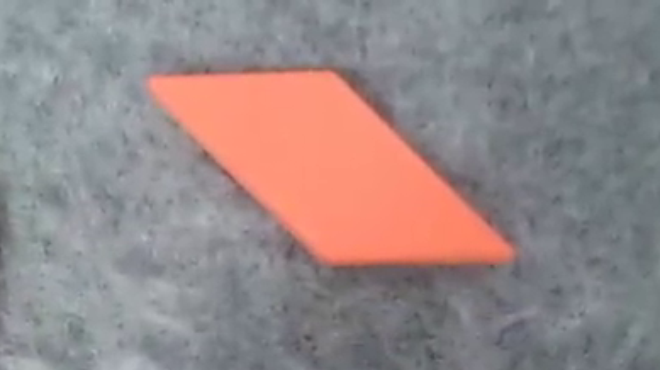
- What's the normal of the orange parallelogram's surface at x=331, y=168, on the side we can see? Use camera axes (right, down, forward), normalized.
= (0.10, -0.18, -0.98)
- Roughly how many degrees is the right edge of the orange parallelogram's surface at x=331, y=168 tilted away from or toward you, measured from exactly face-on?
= away from me by 6°
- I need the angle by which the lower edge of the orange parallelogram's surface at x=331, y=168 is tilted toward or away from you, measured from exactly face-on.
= toward me by 12°
